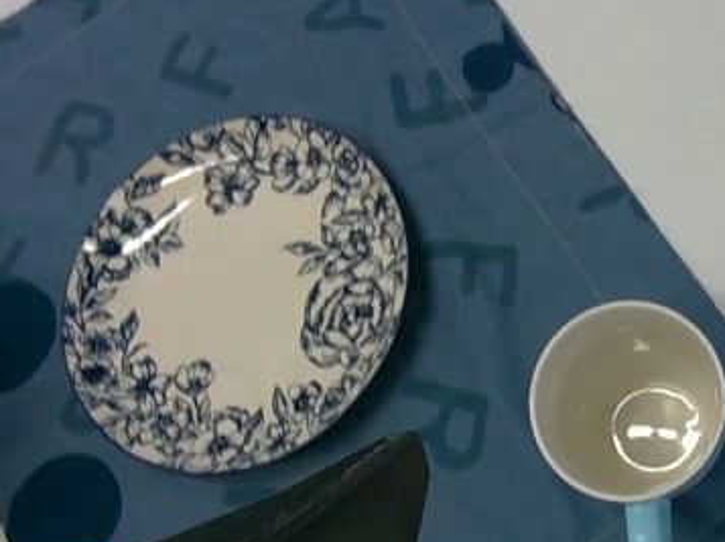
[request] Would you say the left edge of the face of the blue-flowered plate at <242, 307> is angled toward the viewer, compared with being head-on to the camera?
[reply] Nope.
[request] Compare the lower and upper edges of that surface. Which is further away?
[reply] Upper.
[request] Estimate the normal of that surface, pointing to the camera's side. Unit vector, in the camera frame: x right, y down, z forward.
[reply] (-0.43, -0.33, -0.84)
